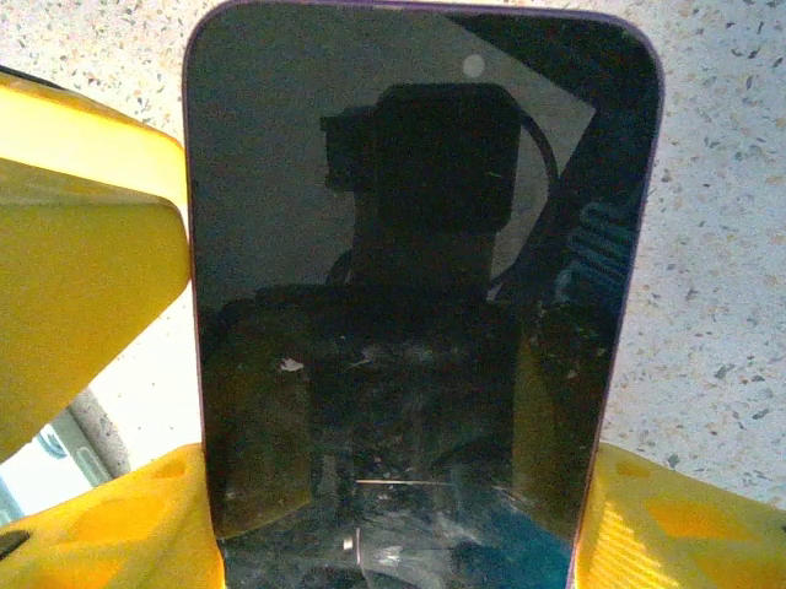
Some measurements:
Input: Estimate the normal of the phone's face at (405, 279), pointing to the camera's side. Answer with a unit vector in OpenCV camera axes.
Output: x=-0.05, y=0.25, z=-0.97
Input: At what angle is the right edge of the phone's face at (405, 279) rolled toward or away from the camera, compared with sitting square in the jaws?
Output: 2 degrees toward the camera
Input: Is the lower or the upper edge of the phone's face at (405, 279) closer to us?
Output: the upper edge
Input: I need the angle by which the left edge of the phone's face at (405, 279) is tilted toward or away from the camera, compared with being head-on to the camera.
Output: 1 degree away from the camera
